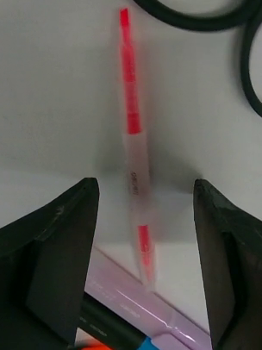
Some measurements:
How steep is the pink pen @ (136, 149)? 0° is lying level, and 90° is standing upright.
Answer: 0 deg
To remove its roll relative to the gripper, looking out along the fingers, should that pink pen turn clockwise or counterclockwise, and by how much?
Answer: Turn it 2 deg clockwise
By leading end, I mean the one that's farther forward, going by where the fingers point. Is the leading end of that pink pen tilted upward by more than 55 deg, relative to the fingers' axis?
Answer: Yes
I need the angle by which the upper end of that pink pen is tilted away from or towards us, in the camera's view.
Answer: 37 deg towards us
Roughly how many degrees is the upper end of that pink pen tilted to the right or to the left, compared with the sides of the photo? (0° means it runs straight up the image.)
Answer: 5 deg to the left
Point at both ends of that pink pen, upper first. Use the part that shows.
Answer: (123, 9) and (149, 289)
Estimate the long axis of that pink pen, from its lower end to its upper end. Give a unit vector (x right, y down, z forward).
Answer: (-0.09, -0.81, -0.58)
